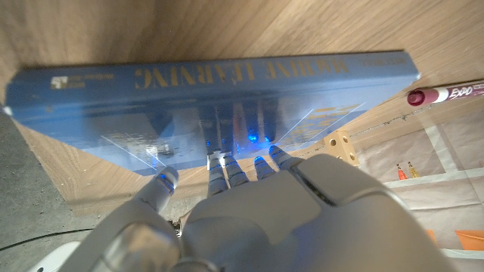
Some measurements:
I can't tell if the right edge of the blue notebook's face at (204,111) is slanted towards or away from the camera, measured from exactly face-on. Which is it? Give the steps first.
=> Normal (right, down, forward): [0.21, 0.91, -0.37]
Result: Away from the camera.
